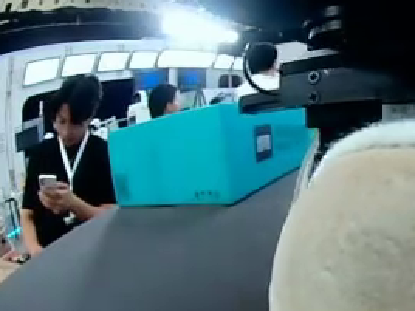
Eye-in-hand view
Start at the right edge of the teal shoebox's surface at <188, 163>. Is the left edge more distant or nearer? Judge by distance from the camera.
More distant.
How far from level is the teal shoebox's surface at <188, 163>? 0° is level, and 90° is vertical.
89 deg.
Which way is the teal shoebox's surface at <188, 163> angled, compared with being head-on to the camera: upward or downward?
Down.
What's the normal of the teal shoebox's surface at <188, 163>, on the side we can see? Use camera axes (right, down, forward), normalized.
x=-0.62, y=0.20, z=-0.76
